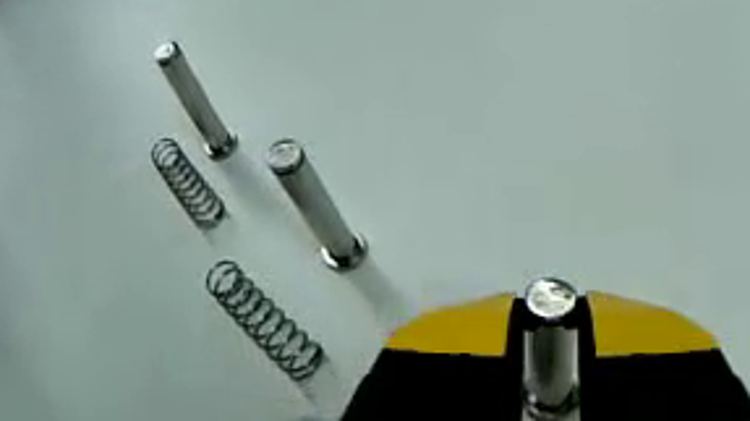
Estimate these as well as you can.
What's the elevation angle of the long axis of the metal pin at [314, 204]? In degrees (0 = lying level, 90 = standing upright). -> 89°
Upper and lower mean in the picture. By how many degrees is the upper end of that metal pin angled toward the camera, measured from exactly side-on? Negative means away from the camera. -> 51
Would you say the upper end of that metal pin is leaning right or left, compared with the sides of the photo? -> left
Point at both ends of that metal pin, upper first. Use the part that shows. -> [278, 141] and [354, 266]
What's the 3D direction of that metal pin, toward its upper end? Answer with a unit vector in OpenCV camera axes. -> [-0.26, -0.54, -0.80]
